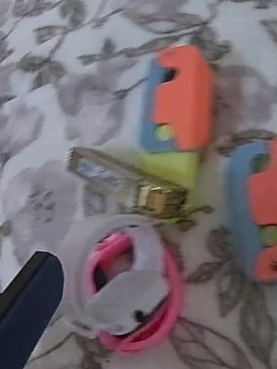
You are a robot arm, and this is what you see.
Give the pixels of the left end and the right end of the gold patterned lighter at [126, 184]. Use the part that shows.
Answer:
[68, 154] and [185, 213]
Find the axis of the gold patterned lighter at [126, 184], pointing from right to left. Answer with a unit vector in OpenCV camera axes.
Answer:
x=-0.68, y=-0.33, z=0.65
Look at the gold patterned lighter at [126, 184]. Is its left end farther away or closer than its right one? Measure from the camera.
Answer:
Farther away
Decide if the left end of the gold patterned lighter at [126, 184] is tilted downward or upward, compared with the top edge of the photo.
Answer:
Upward
